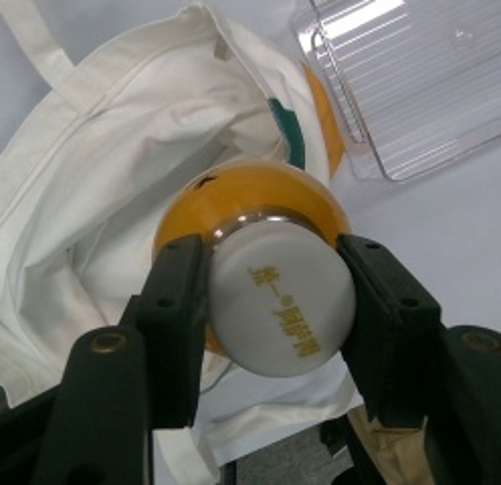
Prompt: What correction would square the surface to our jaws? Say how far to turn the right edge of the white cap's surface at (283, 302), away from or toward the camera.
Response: turn it toward the camera by 1 degree

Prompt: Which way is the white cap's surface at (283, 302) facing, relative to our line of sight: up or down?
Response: down

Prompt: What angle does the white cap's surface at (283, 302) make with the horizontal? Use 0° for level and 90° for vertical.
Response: 3 degrees

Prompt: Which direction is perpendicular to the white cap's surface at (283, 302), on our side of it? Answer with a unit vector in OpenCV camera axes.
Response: (0.07, 0.20, -0.98)

